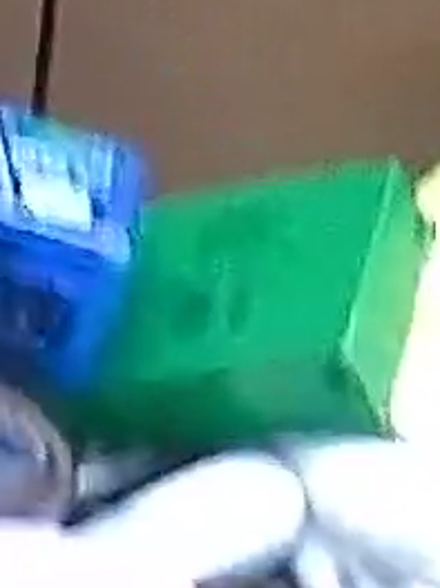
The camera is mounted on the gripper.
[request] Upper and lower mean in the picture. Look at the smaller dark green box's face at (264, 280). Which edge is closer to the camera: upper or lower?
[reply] the lower edge
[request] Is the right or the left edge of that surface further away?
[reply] the left edge
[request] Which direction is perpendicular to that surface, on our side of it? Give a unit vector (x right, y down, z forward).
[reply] x=-0.39, y=-0.74, z=-0.55
